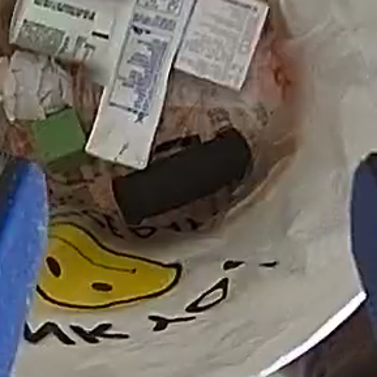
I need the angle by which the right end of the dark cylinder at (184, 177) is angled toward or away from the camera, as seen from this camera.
5 degrees away
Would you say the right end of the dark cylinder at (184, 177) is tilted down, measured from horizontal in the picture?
no
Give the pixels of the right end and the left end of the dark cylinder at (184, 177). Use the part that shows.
(250, 148) and (117, 205)
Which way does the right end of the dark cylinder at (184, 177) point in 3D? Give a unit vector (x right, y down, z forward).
x=0.91, y=-0.40, z=0.09
